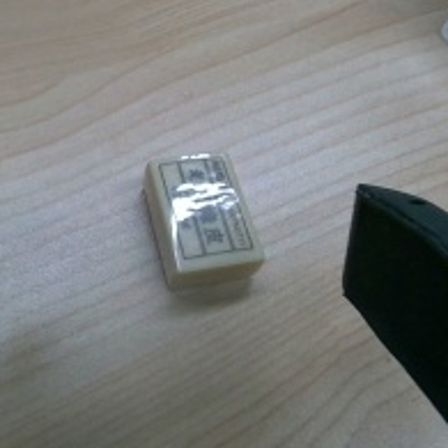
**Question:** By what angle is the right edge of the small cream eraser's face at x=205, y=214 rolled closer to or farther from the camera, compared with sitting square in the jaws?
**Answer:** 3° farther

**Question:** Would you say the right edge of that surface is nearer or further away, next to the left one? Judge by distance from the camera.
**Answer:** further away

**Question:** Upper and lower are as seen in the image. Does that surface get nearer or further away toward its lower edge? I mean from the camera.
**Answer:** nearer

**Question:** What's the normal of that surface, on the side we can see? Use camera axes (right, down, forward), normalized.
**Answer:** x=0.23, y=-0.43, z=-0.87

